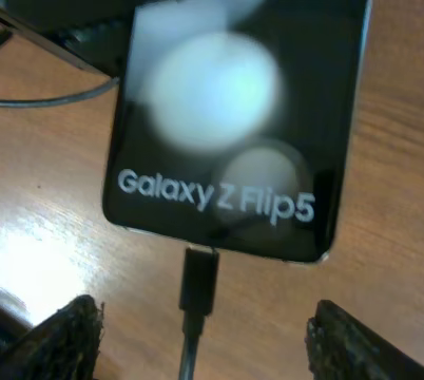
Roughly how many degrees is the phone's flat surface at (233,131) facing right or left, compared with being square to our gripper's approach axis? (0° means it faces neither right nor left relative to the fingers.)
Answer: 20 deg left.
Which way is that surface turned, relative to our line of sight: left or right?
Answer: Left.
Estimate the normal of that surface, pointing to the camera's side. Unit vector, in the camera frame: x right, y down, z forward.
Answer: x=-0.30, y=-0.05, z=-0.95
